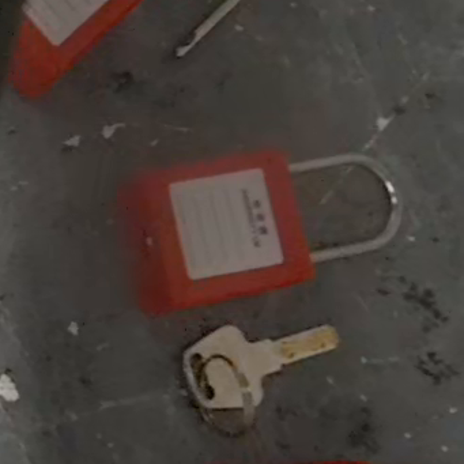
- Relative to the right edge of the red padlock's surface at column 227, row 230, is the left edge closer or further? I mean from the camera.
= Closer
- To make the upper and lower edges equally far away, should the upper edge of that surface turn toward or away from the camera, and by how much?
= Turn it toward the camera by 13°
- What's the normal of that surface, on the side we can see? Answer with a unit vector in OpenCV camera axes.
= (0.50, -0.20, -0.85)
